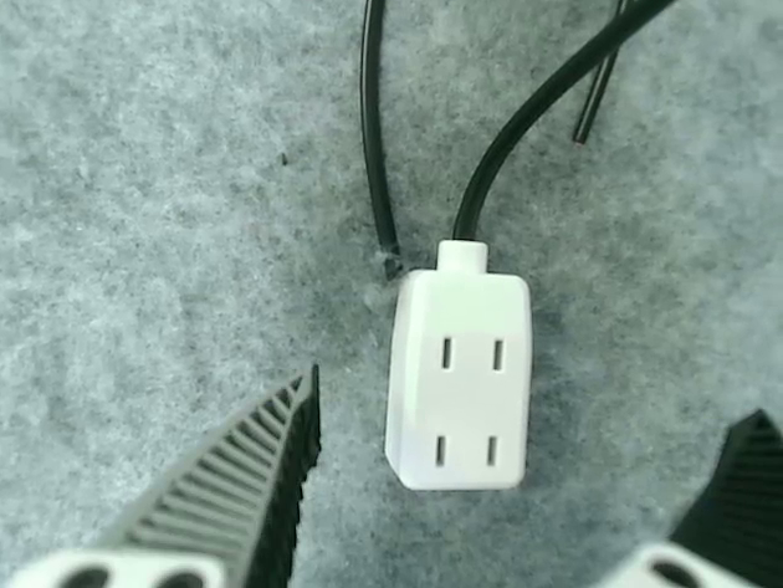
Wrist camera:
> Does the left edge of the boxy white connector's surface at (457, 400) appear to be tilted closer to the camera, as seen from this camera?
Yes
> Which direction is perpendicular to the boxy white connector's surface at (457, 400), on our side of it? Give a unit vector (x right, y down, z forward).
(0.10, 0.05, -0.99)
